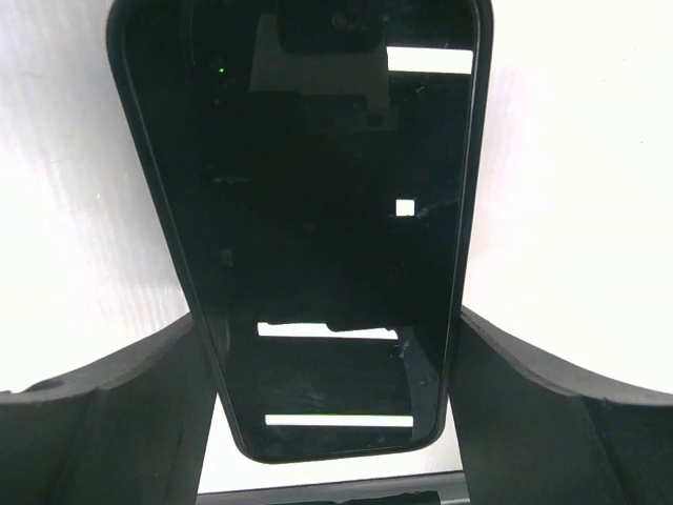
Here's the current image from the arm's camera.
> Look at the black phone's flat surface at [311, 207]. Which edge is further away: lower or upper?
lower
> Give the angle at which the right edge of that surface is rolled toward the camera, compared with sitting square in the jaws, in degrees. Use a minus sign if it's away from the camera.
-3
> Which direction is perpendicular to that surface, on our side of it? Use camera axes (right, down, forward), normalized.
[0.05, 0.47, -0.88]
